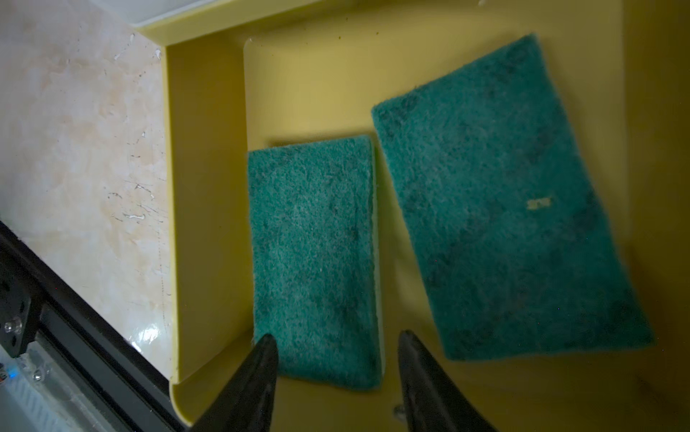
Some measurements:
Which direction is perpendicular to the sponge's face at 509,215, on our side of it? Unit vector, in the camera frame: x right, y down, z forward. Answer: [-0.31, 0.03, -0.95]
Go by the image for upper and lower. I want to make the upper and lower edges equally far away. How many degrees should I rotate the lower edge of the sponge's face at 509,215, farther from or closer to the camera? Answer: Turn it 2 degrees closer to the camera.
